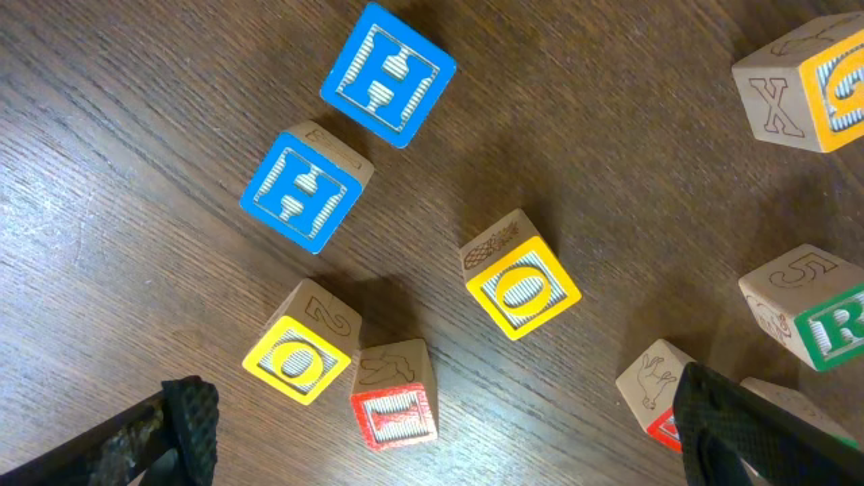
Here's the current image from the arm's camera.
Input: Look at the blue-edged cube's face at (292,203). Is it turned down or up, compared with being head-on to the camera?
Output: Down.
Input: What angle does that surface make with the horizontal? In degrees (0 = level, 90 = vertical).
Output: 1 deg.
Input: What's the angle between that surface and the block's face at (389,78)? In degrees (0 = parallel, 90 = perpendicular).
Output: 1 deg.
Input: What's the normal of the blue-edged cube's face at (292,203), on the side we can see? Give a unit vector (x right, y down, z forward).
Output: [0.01, 0.37, -0.93]
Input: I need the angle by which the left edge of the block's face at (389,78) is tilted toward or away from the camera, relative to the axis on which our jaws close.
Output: 0 deg.
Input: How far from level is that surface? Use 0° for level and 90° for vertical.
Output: 1 deg.
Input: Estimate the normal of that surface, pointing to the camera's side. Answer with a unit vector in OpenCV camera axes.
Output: [-0.01, 0.38, -0.93]
